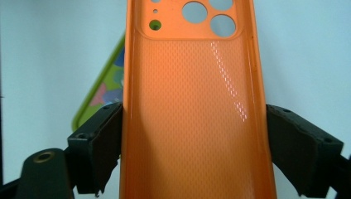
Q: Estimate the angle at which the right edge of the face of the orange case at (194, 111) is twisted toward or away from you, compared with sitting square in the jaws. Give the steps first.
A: Normal (right, down, forward): (0.03, -0.18, -0.98)
Line between the fingertips: (1.00, 0.01, 0.01)
Result: away by 1°
